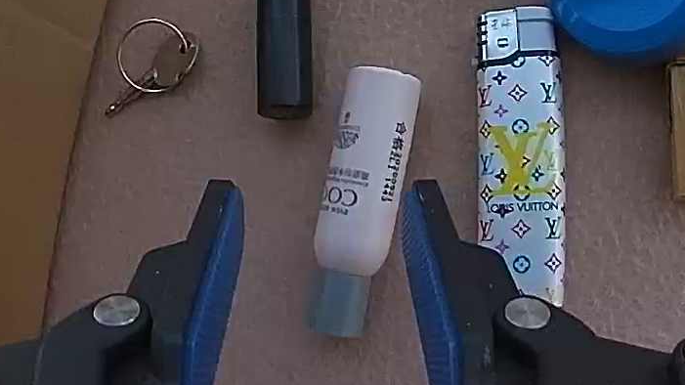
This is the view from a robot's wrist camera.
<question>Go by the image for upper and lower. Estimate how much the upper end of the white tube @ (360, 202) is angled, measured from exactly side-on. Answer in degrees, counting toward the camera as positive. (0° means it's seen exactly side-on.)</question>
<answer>4</answer>
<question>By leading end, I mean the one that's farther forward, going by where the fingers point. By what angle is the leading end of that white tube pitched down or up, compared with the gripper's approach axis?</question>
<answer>up by 65°</answer>
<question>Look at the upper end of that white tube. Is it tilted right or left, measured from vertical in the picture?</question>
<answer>right</answer>
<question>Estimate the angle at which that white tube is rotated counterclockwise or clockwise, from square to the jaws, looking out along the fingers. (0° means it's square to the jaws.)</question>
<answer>clockwise by 13°</answer>
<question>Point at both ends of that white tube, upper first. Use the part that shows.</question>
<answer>(388, 68) and (330, 334)</answer>
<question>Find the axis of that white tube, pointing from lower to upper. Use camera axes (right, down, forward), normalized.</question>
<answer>x=0.21, y=-0.98, z=-0.06</answer>
